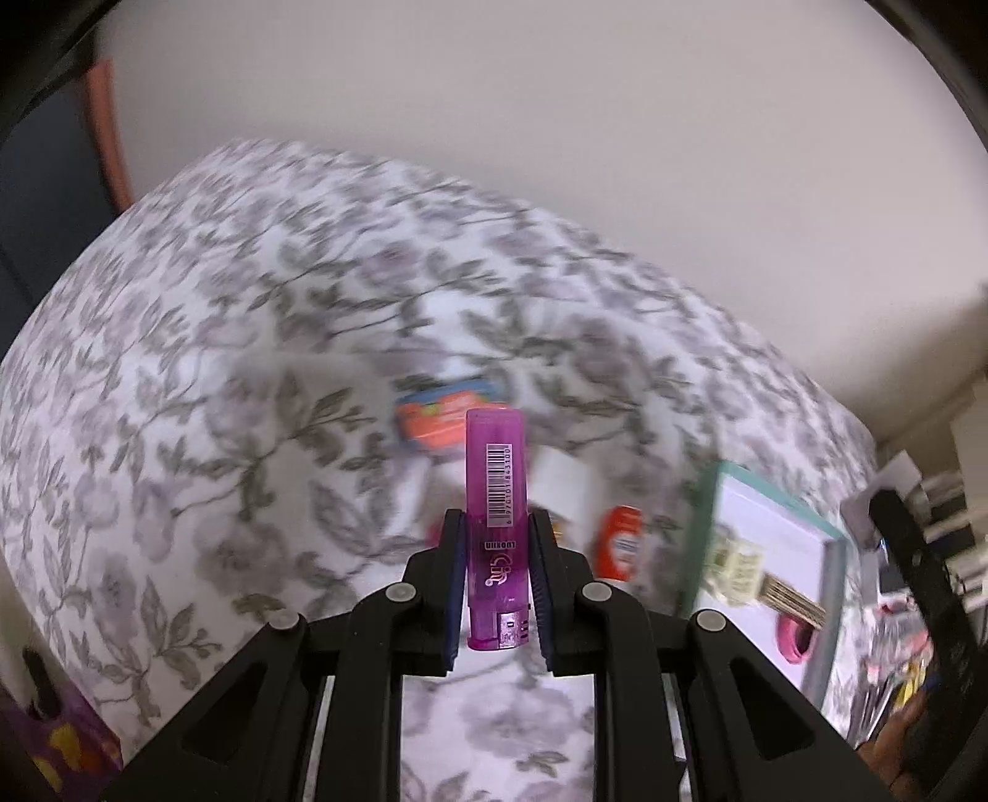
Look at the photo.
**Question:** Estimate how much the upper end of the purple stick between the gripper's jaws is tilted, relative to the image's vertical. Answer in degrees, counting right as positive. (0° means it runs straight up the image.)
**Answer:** -2

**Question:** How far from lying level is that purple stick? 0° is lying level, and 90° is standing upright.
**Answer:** 14 degrees

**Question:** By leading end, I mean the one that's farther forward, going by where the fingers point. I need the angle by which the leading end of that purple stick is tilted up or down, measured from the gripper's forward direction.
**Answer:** 63 degrees up

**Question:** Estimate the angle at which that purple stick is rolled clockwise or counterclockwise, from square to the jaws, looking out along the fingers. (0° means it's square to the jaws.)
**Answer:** 2 degrees counterclockwise

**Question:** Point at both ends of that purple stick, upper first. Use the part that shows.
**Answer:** 491,408 and 499,649

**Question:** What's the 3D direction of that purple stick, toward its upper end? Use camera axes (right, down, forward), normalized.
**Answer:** [-0.04, -0.97, 0.25]

